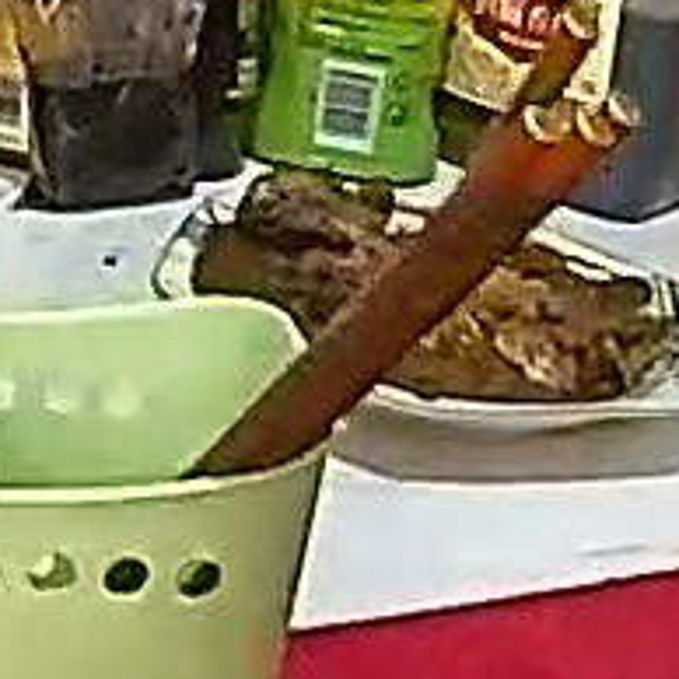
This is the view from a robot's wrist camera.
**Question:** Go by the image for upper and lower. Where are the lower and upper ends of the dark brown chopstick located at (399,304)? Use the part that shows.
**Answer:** (212,493) and (580,112)

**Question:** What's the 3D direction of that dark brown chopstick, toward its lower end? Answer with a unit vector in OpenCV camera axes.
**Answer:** (-0.56, 0.57, 0.60)

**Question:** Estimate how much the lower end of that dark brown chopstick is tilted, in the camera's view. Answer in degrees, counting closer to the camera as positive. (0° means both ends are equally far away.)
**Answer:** -35

